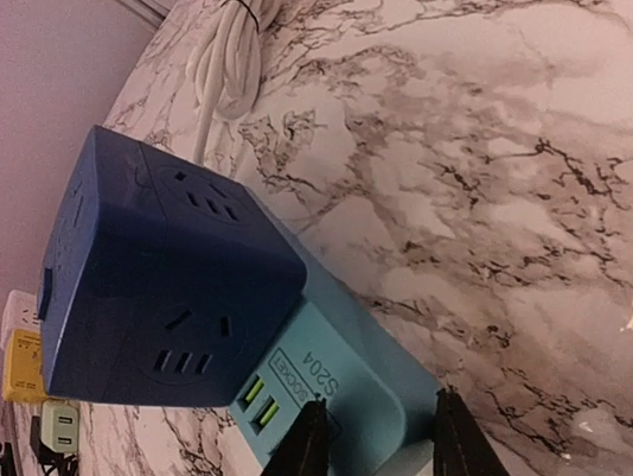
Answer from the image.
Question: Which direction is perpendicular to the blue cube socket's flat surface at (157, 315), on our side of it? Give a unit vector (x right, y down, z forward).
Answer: [0.47, 0.52, -0.71]

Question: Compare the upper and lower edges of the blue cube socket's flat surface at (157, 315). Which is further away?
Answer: The lower edge.

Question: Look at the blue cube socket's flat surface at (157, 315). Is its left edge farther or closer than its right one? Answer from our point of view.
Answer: Closer.

